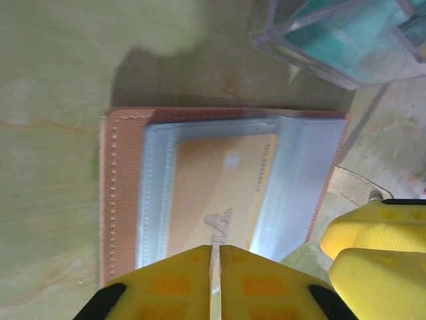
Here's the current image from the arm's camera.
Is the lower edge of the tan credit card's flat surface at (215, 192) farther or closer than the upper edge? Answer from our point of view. farther
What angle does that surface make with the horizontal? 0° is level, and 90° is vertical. 1 degree
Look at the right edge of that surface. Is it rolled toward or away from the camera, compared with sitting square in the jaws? away from the camera
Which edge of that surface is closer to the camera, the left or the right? the left edge
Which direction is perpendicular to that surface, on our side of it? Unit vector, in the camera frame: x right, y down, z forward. x=0.62, y=0.38, z=-0.69
